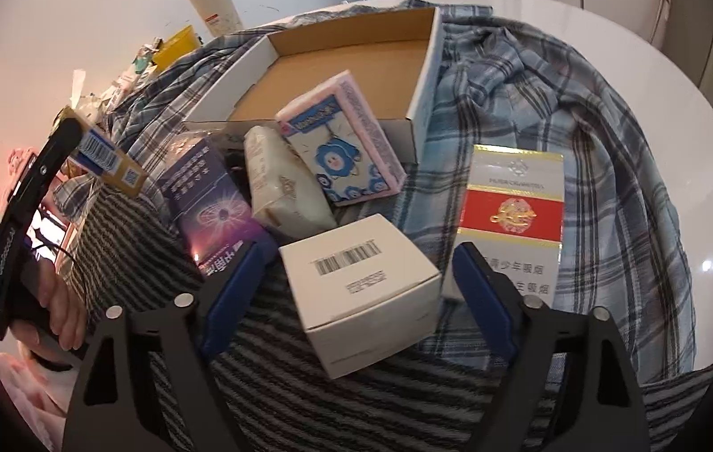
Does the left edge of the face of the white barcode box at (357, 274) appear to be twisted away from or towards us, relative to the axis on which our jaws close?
Away.
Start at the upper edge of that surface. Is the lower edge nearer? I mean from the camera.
Yes.
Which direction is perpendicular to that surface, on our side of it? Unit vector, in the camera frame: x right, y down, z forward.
x=-0.14, y=-0.78, z=-0.62
